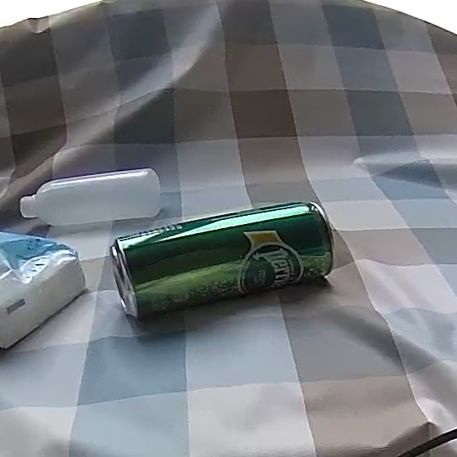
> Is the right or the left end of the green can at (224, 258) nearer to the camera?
left
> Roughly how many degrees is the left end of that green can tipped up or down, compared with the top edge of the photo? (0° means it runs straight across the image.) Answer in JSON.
{"direction": "down", "degrees": 13}
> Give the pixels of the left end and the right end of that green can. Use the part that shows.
(117, 286) and (331, 235)
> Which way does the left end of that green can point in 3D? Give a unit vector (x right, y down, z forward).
x=-0.94, y=0.24, z=-0.23
